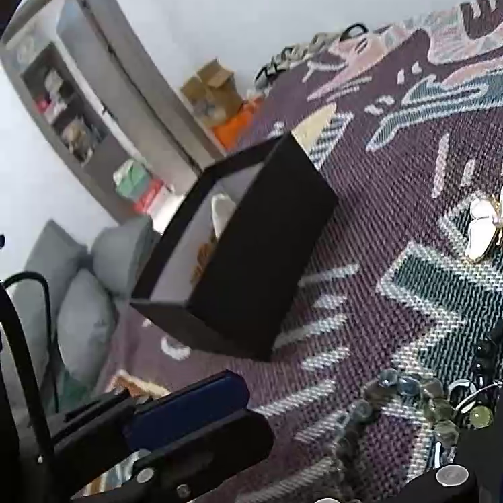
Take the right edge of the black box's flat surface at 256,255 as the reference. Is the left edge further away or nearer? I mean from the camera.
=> Nearer.
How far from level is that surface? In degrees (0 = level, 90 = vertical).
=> 90 degrees.
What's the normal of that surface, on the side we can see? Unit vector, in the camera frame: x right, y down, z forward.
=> [0.57, -0.04, -0.82]
